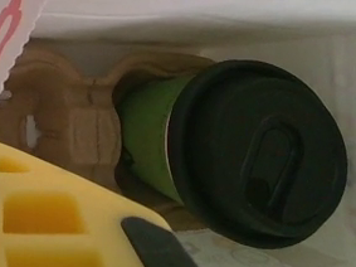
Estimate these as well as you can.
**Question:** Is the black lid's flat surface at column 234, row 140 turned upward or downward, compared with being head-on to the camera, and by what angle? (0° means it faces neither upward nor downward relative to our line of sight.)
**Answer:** 7° down

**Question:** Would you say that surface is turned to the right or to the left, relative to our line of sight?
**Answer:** right

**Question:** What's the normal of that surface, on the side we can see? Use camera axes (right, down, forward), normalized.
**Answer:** (0.35, 0.11, -0.93)

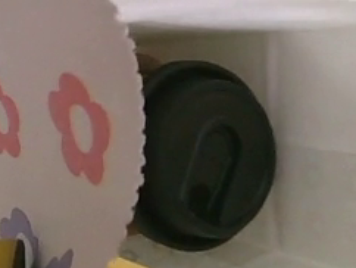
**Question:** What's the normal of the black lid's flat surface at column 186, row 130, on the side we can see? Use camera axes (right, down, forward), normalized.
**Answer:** (0.54, 0.05, -0.84)

